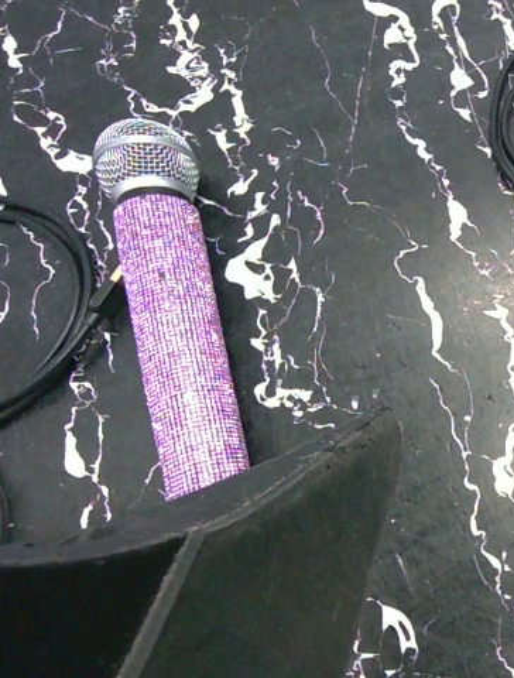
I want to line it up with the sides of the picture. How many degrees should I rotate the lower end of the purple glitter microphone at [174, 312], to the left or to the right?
turn it left by 11°
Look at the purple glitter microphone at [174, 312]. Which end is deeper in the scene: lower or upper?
upper
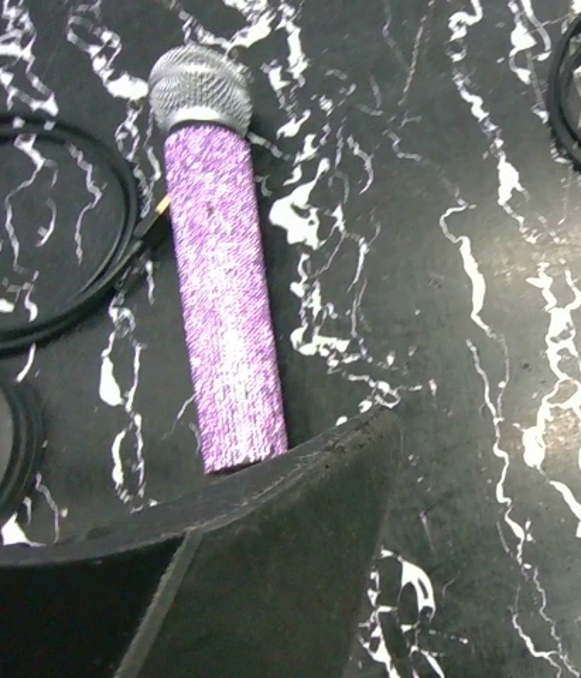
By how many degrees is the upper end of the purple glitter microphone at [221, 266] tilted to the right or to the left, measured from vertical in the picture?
left by 7°
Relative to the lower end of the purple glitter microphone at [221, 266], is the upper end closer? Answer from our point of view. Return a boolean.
false
